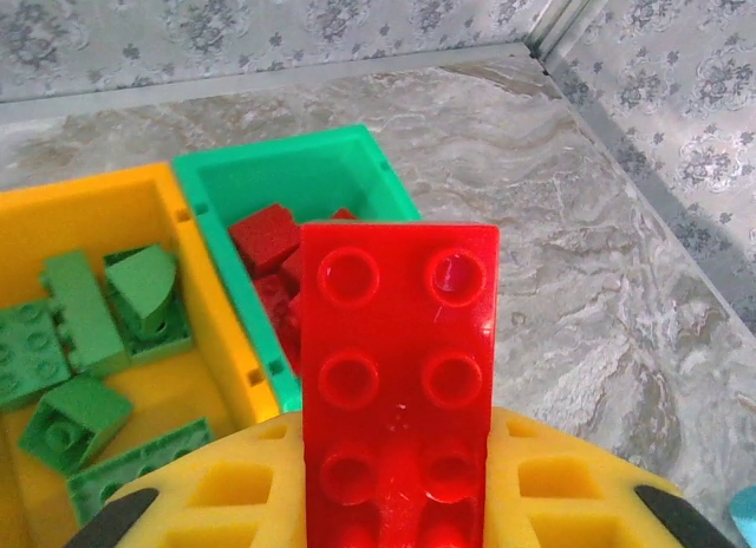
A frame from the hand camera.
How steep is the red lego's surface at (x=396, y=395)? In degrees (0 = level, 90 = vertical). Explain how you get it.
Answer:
Normal (right, down, forward): [0.00, 0.12, -0.99]
Up: [0.31, -0.44, -0.84]
Result: 39 degrees
